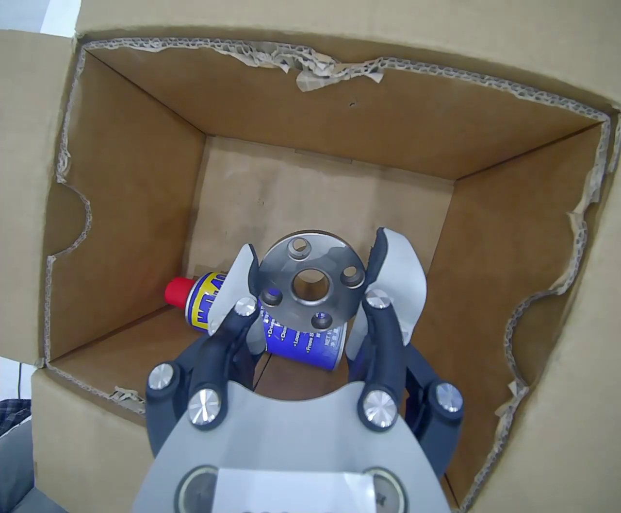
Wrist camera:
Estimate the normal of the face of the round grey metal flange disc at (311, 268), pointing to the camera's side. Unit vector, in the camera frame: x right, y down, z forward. [-0.07, 0.24, -0.97]
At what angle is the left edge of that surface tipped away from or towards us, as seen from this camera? away by 4 deg
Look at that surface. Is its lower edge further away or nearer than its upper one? further away
